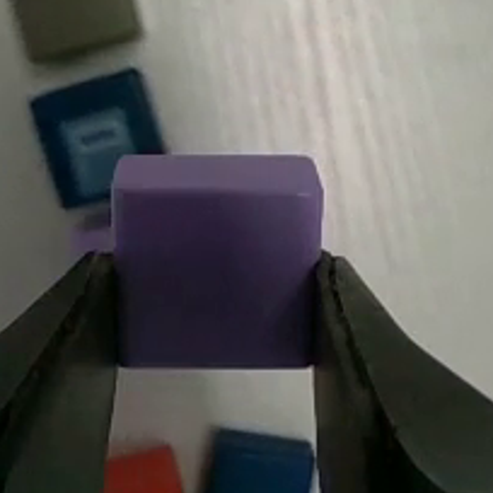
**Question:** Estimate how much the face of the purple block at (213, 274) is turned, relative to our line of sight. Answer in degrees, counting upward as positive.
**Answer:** -23

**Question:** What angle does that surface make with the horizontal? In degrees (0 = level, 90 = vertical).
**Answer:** 9 degrees.

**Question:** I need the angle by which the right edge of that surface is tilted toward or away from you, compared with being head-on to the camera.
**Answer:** 1 degree away.

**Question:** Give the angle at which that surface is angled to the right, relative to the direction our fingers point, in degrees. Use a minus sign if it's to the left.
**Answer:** 4

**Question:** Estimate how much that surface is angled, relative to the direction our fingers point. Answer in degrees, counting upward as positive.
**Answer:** 34

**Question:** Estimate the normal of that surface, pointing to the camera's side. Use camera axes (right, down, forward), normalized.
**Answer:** x=0.04, y=0.36, z=-0.93

